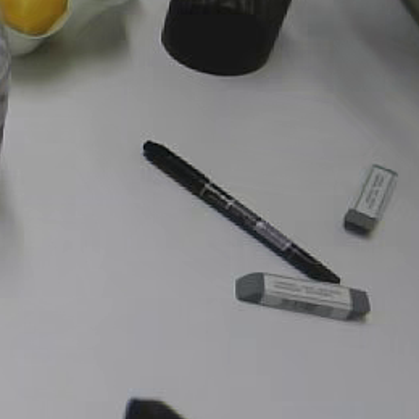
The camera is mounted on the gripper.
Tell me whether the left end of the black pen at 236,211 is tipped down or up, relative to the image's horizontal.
up
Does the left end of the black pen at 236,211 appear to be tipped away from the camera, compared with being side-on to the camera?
yes
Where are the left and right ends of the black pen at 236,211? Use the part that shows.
144,144 and 335,284
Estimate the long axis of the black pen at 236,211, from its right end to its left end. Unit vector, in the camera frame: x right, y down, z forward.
[-0.74, -0.60, 0.30]
